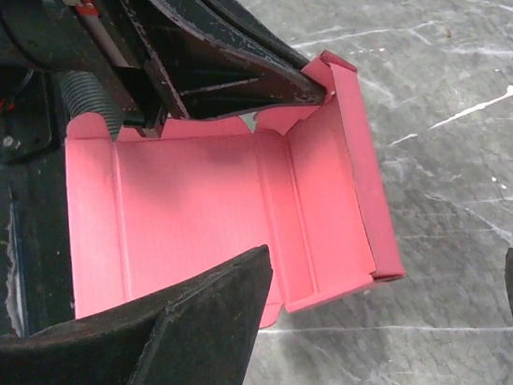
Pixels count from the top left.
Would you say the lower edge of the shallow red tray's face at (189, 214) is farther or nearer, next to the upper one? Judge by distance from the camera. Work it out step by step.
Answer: Normal (right, down, forward): [0.11, -0.36, -0.93]
Result: Nearer
